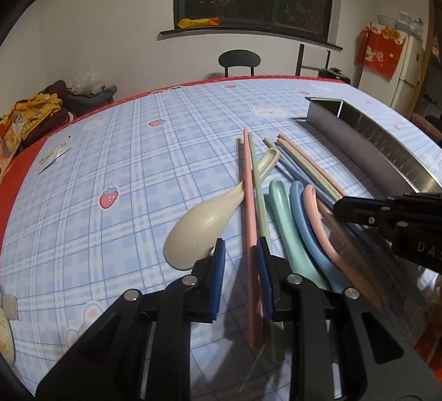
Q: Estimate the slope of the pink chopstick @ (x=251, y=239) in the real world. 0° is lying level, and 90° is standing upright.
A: 2°
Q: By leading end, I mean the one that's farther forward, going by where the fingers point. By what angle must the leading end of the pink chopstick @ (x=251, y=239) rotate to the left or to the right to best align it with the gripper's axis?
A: turn it right by 1°
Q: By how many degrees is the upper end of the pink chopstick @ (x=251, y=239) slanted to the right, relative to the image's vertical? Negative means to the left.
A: -3
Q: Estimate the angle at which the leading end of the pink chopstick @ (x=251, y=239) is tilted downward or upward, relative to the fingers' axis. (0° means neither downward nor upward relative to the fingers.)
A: up by 35°
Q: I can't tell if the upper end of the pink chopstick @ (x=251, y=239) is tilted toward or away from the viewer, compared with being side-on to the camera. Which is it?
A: away
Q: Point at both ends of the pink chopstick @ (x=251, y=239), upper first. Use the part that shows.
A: (x=245, y=128) and (x=255, y=349)
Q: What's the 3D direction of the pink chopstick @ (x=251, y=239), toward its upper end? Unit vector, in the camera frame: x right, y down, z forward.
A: [0.05, -0.78, 0.62]
